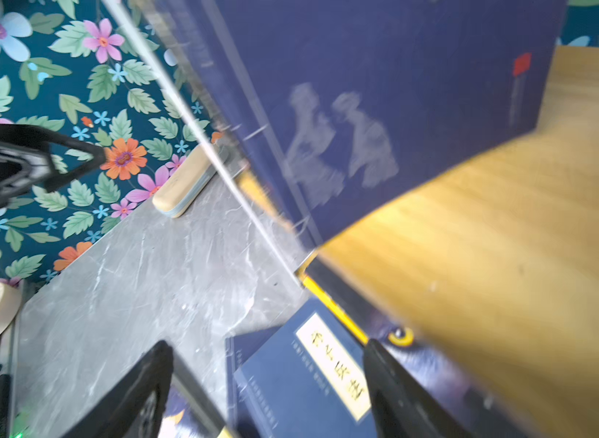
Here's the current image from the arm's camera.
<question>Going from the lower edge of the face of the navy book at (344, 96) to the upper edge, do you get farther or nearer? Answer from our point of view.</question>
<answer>Nearer.</answer>
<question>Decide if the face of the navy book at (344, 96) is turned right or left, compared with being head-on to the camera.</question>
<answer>Right.</answer>
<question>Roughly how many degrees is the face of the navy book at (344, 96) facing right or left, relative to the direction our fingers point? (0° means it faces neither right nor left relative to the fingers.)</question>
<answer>10 degrees right.</answer>
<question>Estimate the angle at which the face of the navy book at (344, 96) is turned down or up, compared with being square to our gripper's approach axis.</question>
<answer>6 degrees down.</answer>
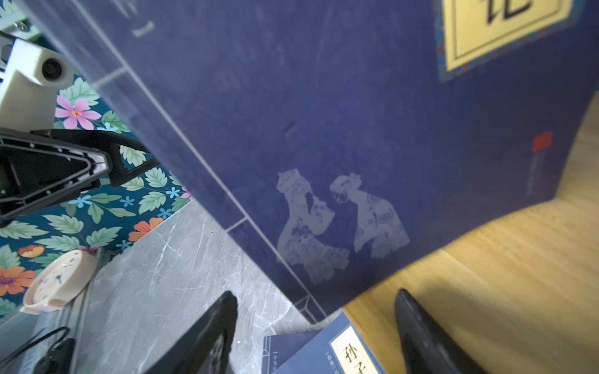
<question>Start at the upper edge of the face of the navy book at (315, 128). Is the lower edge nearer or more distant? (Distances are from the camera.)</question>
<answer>More distant.</answer>
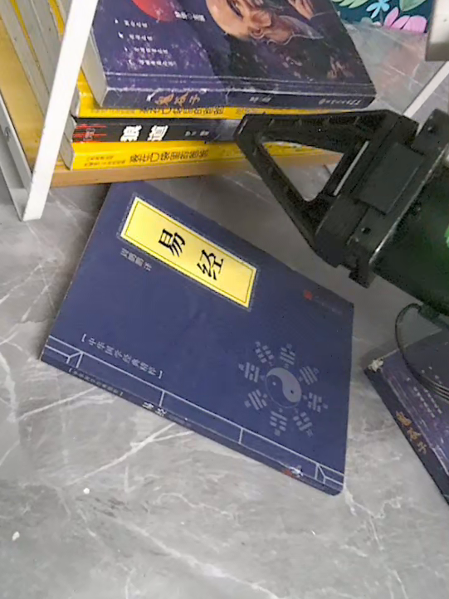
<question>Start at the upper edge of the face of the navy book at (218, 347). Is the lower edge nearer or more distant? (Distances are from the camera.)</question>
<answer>Nearer.</answer>
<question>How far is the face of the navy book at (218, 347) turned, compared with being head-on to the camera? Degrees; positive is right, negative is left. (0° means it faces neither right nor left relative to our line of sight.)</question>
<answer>32</answer>
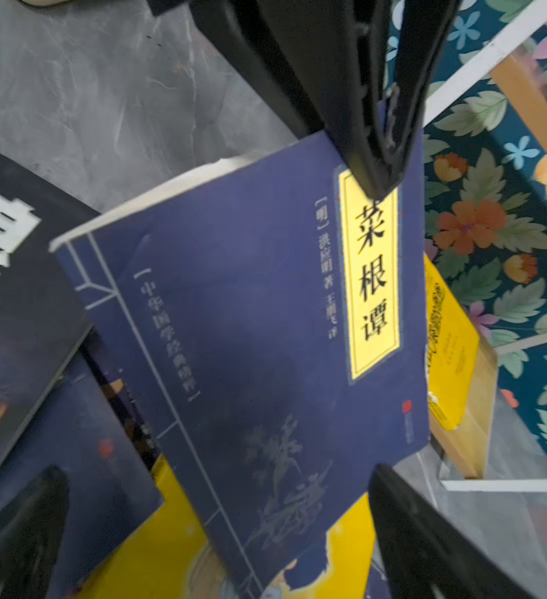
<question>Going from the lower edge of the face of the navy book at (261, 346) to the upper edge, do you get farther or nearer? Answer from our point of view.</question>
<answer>Nearer.</answer>
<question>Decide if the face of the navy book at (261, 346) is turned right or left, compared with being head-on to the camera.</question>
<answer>Right.</answer>
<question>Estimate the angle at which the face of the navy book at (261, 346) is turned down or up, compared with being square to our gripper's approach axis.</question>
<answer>8 degrees up.</answer>
